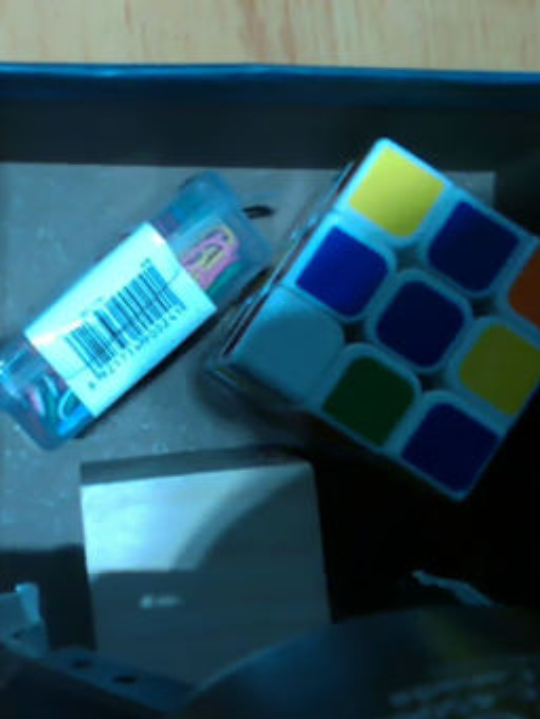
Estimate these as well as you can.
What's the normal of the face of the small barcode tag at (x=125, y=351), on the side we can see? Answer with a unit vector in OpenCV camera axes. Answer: (0.40, 0.21, -0.89)
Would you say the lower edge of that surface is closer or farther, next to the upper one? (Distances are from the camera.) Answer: farther
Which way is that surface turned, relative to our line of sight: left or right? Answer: right
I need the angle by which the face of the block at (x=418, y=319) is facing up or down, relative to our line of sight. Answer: 5° up
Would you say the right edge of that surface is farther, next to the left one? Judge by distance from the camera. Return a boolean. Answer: true
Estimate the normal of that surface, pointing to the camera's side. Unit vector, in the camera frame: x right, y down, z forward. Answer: (0.19, -0.05, -0.98)
